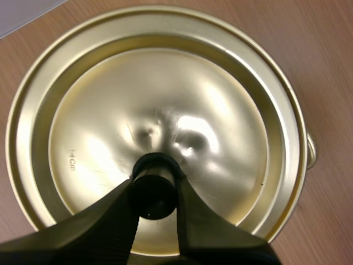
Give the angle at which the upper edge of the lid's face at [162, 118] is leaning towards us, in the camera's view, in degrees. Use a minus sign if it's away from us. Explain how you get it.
Normal (right, down, forward): x=0.01, y=0.11, z=-0.99
Result: 3
